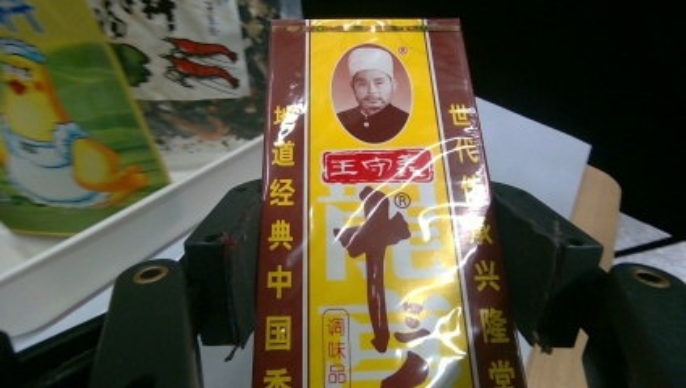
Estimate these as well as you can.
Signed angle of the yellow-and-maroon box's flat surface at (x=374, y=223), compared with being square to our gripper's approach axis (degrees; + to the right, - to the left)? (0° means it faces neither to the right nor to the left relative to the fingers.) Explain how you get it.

Normal (right, down, forward): x=0.02, y=-0.34, z=-0.94
Fingers: x=0.00, y=-0.30, z=0.95
Result: 2

